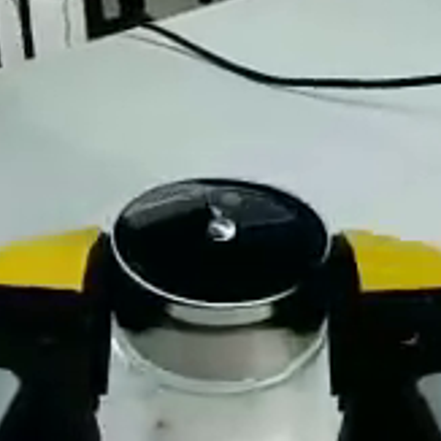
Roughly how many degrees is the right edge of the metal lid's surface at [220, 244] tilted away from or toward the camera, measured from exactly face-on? away by 4 deg
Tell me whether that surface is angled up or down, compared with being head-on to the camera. up
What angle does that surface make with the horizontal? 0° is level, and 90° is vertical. 4 deg
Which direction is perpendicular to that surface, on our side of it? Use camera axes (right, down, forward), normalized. (0.04, -0.79, -0.61)
